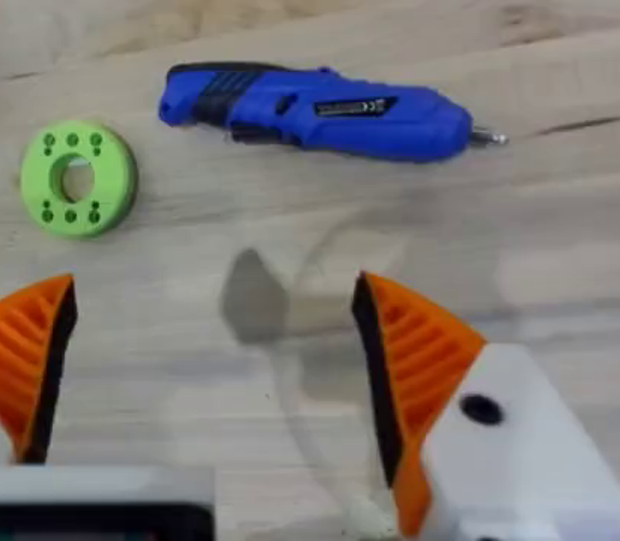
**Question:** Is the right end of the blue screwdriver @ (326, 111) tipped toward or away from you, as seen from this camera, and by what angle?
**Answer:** toward by 7 degrees

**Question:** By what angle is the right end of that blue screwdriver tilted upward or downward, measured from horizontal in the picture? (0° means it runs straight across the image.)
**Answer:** down by 9 degrees

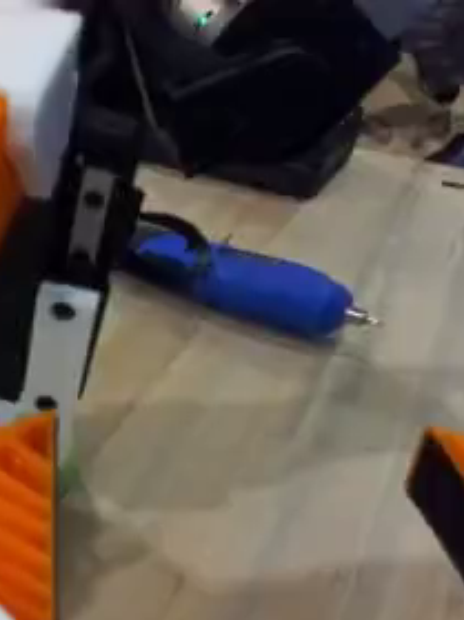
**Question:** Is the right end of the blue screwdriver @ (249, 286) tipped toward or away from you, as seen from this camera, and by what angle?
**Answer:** toward by 16 degrees

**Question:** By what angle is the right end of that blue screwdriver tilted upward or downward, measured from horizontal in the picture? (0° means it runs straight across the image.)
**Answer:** down by 17 degrees

